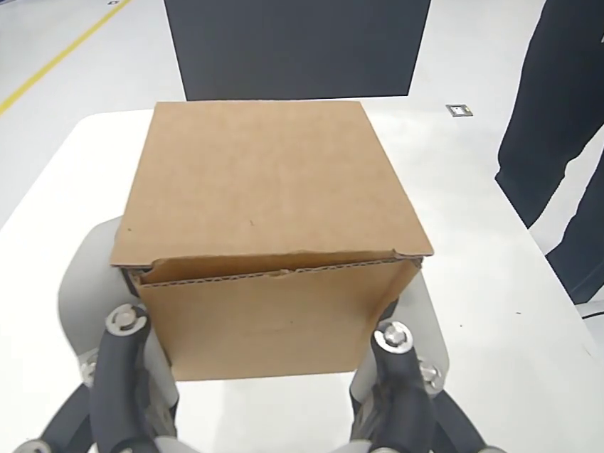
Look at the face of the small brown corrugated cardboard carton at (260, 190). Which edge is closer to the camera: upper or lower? lower
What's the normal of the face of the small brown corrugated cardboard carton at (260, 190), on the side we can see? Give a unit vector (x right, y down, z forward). [0.11, -0.68, -0.73]
